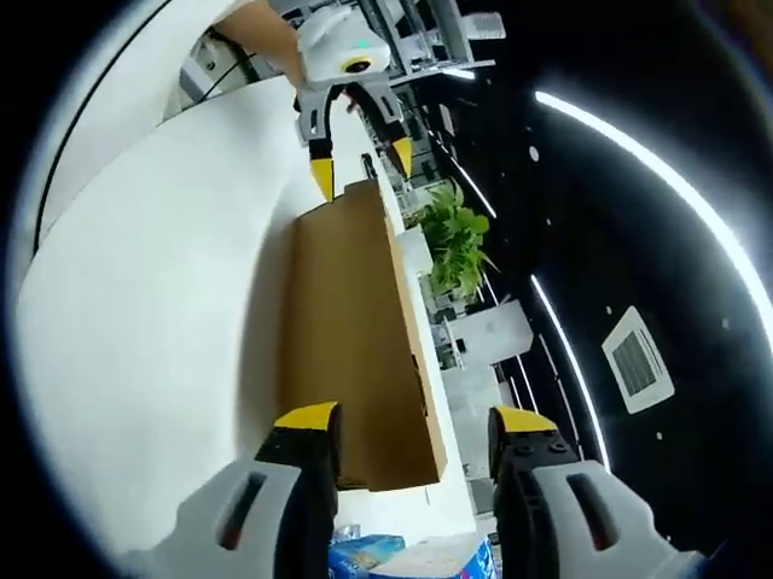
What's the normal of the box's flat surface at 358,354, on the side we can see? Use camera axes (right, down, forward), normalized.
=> (-0.41, -0.51, -0.76)
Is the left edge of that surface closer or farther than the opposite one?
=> Farther
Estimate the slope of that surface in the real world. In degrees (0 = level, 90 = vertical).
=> 88 degrees
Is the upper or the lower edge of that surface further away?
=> Upper
